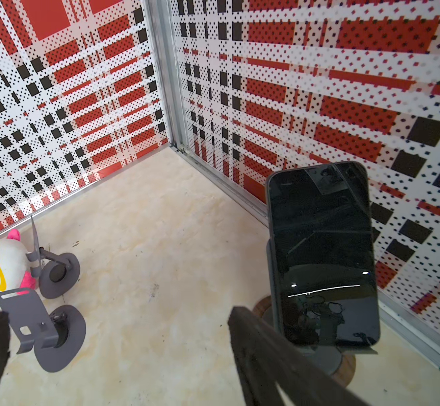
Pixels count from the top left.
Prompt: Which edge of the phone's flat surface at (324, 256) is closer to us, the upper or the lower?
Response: Upper.

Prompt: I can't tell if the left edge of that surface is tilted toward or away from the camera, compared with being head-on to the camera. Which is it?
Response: Toward.

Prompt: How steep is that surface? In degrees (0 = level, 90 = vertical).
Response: 50 degrees.

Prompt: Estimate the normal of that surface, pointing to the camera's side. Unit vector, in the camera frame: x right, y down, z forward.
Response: [0.12, 0.10, -0.99]

